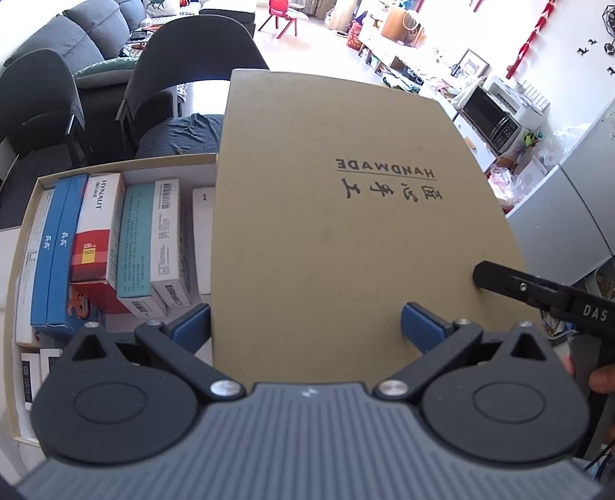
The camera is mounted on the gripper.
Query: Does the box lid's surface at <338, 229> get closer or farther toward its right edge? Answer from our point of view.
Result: farther
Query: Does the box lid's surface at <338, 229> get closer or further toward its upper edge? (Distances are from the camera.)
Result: further
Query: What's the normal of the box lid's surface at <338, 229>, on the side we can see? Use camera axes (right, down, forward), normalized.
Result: x=0.19, y=-0.45, z=-0.87
